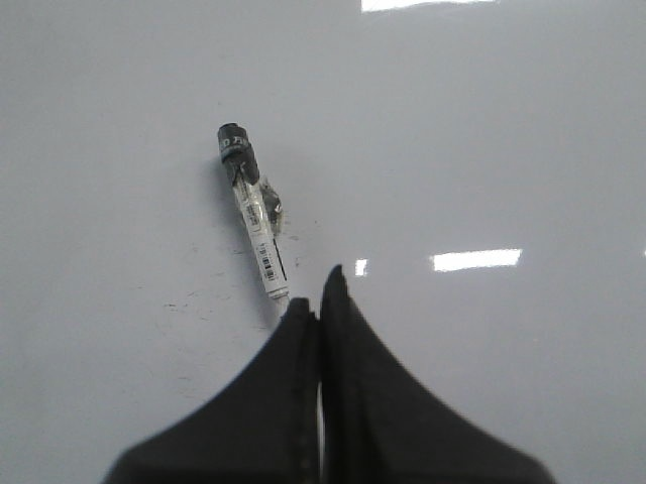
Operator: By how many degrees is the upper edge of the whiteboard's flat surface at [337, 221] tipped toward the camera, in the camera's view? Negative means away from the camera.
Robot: -9
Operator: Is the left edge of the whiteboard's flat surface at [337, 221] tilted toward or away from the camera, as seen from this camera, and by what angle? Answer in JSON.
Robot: {"direction": "toward", "degrees": 2}
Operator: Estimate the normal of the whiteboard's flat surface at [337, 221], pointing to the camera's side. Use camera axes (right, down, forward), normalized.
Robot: [0.00, -0.11, -0.99]
